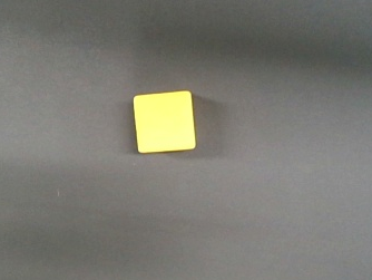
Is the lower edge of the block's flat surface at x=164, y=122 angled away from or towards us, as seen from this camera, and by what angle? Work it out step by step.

Normal (right, down, forward): (0.03, 0.04, -1.00)
Result: 0 deg

